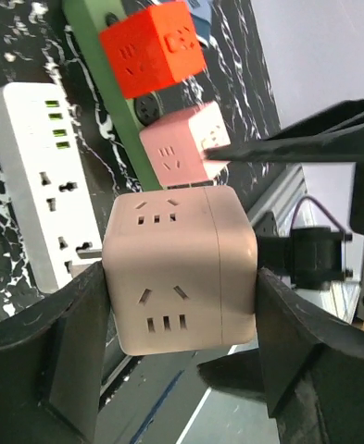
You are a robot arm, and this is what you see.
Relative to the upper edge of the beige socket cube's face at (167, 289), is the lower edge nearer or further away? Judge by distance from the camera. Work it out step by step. Normal (right, down, forward): (0.04, 0.40, -0.91)
Result: further away
